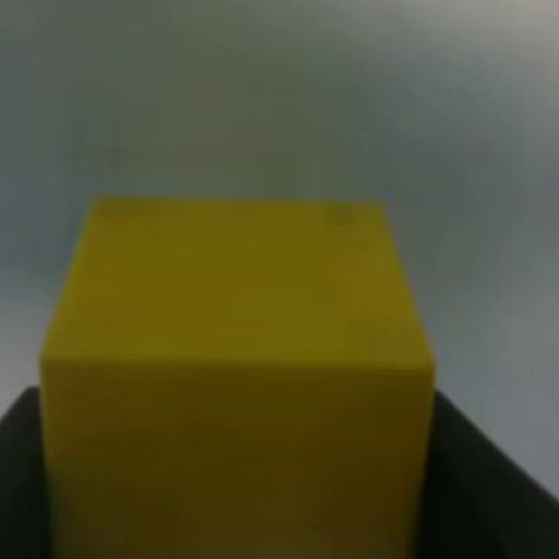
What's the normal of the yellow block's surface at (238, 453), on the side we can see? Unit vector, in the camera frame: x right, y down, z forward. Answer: x=0.08, y=0.41, z=-0.91
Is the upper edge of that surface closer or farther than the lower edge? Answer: closer
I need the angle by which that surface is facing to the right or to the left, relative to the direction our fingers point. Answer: 0°
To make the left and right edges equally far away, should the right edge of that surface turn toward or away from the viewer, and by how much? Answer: turn it 3° toward the viewer
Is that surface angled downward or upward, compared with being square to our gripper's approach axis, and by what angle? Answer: 4° upward
